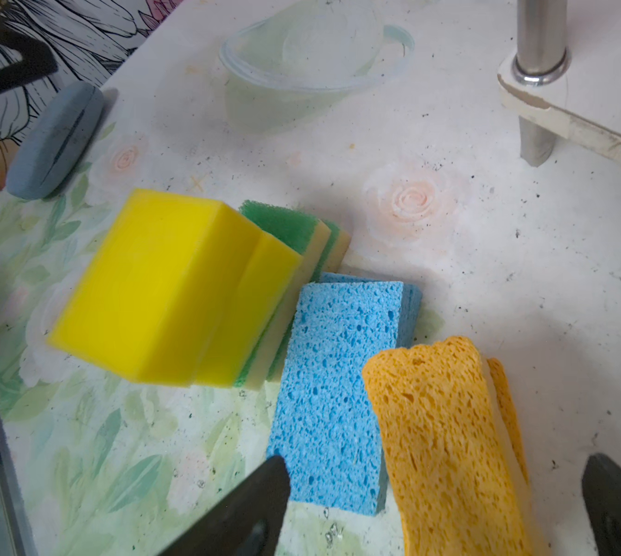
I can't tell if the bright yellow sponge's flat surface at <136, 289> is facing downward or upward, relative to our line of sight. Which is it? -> up
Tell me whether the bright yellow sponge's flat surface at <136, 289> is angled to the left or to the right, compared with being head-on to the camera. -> left
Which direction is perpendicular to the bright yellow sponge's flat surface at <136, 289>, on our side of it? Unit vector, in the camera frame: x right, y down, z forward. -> x=-0.55, y=-0.36, z=-0.75
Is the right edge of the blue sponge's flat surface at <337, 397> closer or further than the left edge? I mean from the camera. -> closer
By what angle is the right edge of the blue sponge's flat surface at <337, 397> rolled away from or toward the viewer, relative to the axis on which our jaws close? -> 16 degrees toward
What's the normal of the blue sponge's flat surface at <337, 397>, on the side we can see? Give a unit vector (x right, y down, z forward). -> x=-0.58, y=-0.34, z=-0.74
